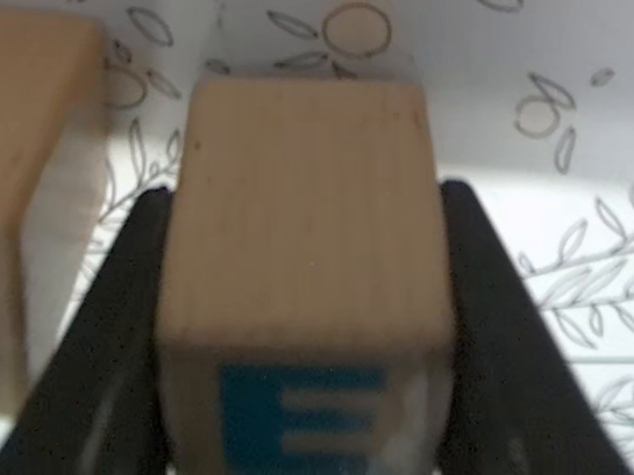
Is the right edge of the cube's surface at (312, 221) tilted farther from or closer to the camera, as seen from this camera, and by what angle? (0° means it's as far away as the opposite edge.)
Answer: 4 degrees farther from the camera
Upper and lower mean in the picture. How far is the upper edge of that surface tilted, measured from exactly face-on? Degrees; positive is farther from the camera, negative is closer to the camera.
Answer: 32
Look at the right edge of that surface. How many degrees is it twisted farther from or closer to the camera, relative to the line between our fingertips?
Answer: 2 degrees farther from the camera
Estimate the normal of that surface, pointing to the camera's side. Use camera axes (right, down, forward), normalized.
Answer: (0.06, -0.52, -0.85)
